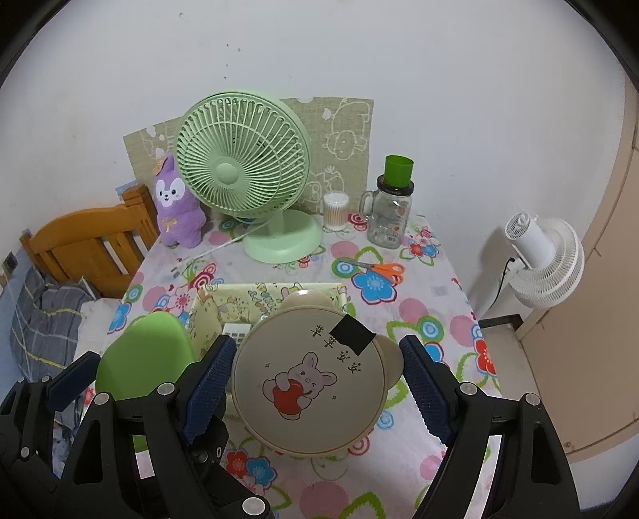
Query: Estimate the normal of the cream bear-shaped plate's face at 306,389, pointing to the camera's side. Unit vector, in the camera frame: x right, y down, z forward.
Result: x=-0.05, y=-0.47, z=-0.88
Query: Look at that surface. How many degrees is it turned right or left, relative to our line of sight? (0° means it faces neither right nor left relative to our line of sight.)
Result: 5 degrees left
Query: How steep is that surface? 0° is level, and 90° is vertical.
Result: 19 degrees
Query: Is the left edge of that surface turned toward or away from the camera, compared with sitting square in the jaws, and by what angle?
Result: 3 degrees away from the camera
